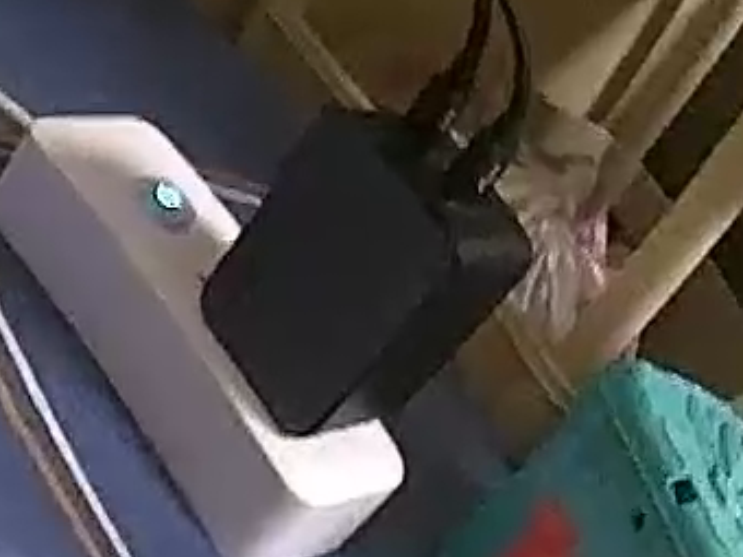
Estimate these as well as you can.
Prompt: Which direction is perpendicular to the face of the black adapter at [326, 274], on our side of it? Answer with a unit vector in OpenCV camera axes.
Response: (-0.50, 0.14, -0.85)

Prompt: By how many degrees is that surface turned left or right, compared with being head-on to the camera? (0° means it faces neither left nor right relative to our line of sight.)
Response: Left by 32 degrees

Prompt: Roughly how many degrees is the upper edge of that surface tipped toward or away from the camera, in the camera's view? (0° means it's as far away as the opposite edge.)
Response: Toward the camera by 10 degrees

